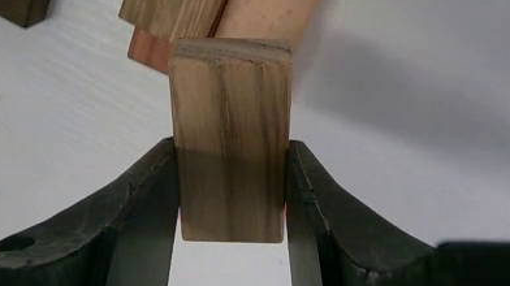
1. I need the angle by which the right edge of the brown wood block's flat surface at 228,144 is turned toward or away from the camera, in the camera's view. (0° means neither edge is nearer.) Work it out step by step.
Normal (right, down, forward): [-0.02, 0.52, -0.85]
Result: 4° toward.
